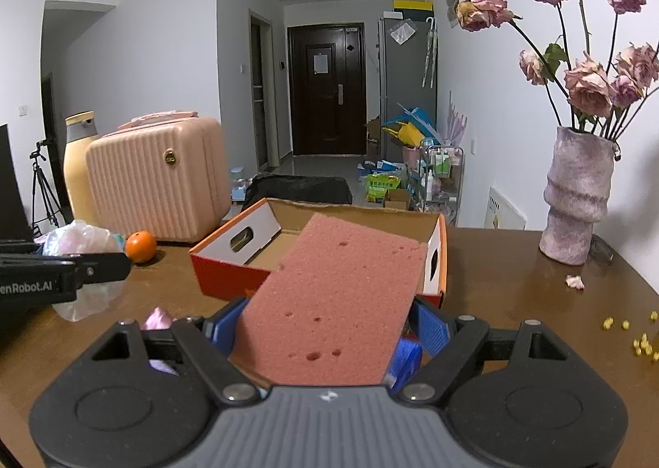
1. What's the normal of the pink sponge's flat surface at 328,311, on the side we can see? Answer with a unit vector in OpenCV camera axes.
x=-0.04, y=-0.72, z=-0.69
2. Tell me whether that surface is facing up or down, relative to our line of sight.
Up
